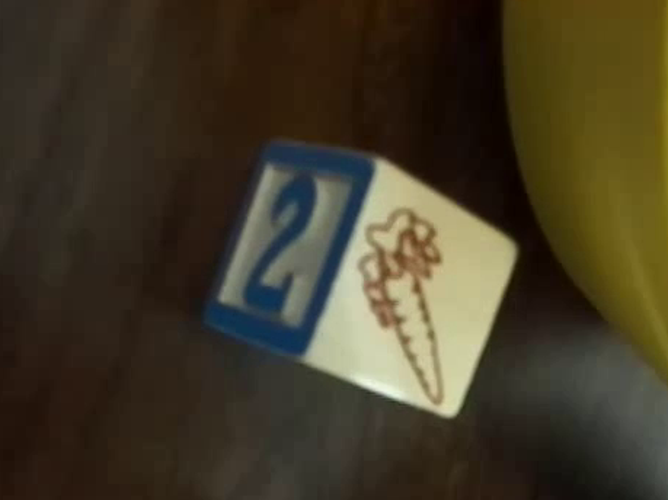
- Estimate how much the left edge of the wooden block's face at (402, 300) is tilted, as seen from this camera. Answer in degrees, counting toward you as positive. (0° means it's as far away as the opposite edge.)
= 37
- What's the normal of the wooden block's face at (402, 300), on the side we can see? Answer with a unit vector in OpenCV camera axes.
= [0.55, 0.14, -0.83]
